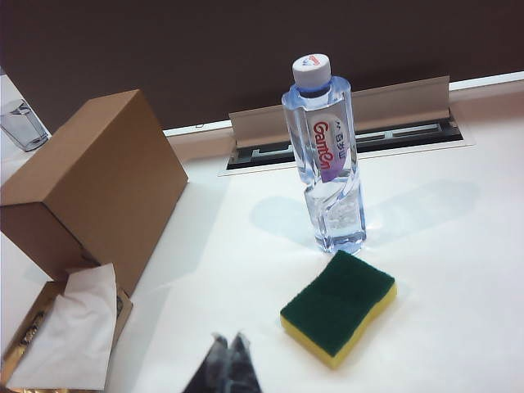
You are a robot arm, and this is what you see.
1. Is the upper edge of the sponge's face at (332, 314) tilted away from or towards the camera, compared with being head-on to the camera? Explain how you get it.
Normal (right, down, forward): x=-0.21, y=-0.71, z=-0.67
Result: Away from the camera
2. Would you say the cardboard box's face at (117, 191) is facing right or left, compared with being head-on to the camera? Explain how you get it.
Normal (right, down, forward): x=0.94, y=-0.08, z=-0.32
Result: Right
